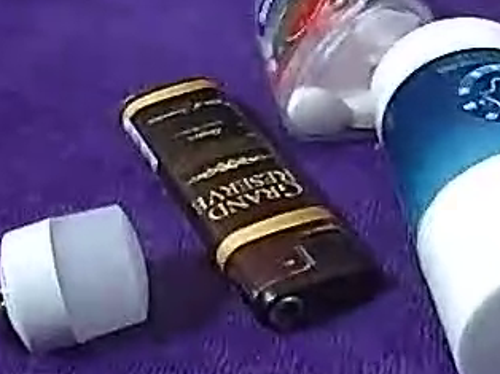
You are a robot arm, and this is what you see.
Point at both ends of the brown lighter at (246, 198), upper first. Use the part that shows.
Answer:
(158, 79) and (332, 321)
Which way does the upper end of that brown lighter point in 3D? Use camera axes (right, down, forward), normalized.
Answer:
x=-0.39, y=-0.55, z=0.74
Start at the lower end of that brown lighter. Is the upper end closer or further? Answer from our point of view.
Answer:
further
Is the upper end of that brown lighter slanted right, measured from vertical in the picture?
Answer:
no
